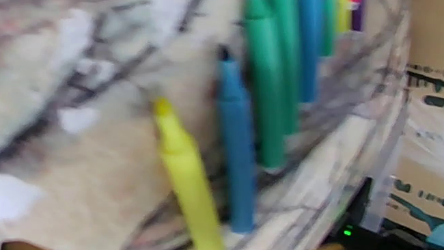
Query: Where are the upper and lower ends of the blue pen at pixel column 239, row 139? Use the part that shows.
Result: column 225, row 44 and column 243, row 233
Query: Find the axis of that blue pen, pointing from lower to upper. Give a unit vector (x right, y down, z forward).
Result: (-0.14, -0.82, -0.55)
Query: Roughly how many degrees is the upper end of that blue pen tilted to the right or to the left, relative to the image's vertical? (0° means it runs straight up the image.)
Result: 5 degrees left
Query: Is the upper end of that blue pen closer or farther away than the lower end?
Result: closer
